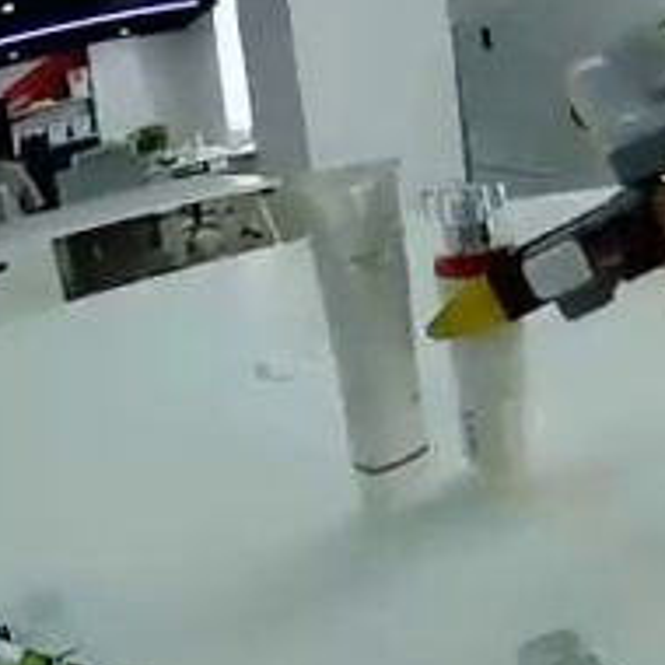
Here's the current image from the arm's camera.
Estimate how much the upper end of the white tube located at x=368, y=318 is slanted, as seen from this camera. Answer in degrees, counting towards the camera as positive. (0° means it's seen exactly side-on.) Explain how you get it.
Ends: upper x=341, y=168; lower x=395, y=469
Axis, lower to upper (right, down, forward): x=-0.19, y=-0.95, z=-0.26
Result: 15
